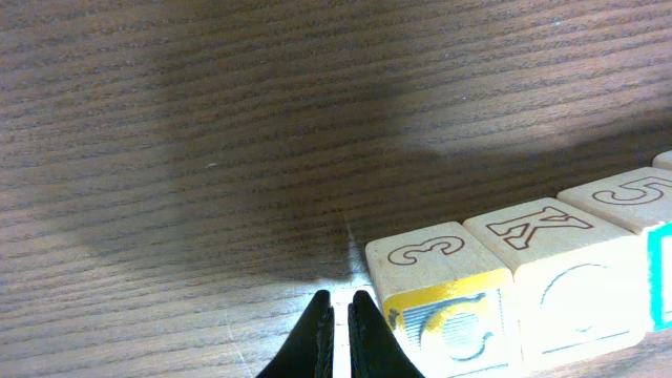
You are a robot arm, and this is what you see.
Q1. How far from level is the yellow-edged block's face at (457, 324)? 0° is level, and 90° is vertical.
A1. 5 deg

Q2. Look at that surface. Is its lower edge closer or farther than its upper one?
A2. farther

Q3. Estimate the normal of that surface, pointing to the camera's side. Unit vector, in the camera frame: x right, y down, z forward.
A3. x=0.04, y=0.17, z=-0.98

